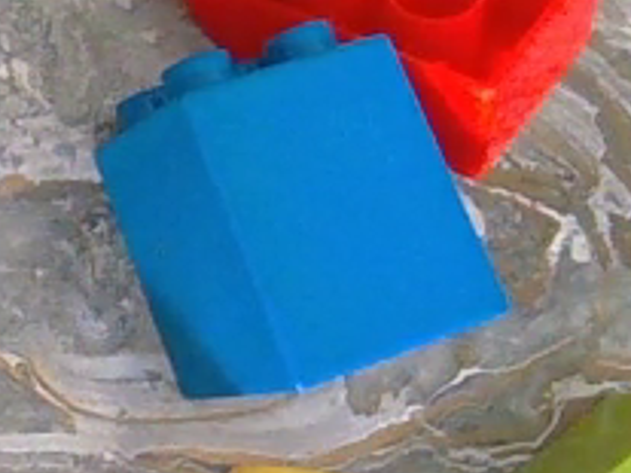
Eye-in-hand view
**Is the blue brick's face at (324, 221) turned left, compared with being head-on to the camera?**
no

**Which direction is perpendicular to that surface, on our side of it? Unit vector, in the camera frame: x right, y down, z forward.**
[0.48, -0.19, -0.86]

